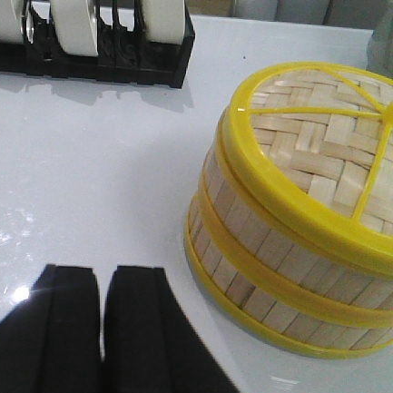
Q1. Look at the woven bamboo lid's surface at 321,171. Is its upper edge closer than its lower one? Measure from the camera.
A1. No.

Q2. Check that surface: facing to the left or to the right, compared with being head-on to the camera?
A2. Right.

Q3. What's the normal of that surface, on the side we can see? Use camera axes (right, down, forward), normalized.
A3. [0.08, -0.56, -0.83]

